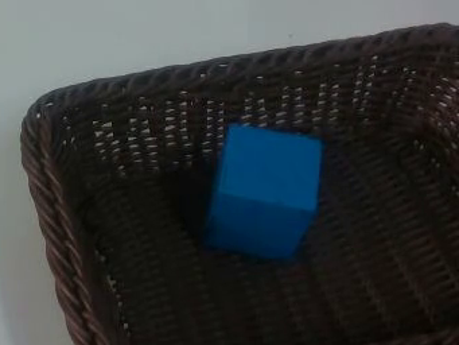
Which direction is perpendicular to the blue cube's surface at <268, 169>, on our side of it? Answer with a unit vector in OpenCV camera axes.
(0.20, -0.57, -0.80)
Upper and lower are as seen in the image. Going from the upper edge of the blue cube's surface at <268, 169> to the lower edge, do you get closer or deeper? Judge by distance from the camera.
closer
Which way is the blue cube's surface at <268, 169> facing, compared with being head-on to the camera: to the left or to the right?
right
